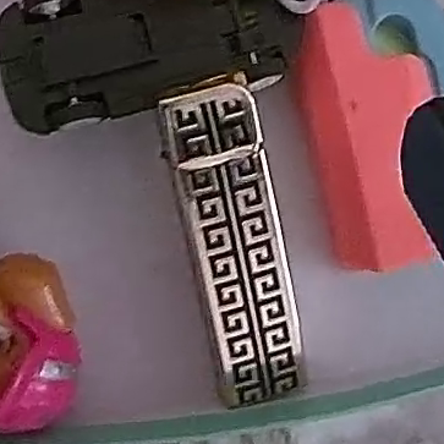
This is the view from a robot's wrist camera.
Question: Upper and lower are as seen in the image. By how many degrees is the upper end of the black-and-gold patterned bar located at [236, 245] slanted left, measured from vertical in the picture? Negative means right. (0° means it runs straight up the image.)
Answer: 13

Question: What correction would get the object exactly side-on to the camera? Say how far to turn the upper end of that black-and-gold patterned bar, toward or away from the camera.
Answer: Turn it away from the camera by 21°

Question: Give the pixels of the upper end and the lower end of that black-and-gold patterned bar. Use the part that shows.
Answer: [200, 88] and [270, 401]

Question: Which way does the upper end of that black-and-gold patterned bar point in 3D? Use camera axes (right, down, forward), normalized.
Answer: [-0.22, -0.92, -0.31]

